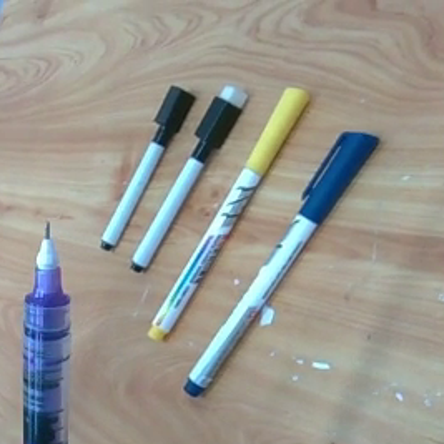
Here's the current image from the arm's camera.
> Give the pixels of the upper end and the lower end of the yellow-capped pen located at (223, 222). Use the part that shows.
(302, 89) and (154, 339)
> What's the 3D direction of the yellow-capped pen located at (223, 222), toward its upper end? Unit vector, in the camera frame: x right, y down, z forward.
x=0.50, y=-0.87, z=-0.04
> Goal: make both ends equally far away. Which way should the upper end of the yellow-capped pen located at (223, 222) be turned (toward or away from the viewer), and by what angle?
Turn it away from the viewer by 2°
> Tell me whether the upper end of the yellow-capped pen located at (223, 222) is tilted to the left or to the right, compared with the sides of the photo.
Right
